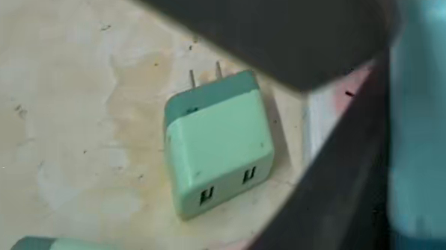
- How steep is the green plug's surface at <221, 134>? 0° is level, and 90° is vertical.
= 4°
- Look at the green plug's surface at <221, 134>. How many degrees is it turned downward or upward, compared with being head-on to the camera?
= up by 28°
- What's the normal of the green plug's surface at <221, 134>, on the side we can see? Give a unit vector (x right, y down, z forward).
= [0.06, -0.48, -0.88]
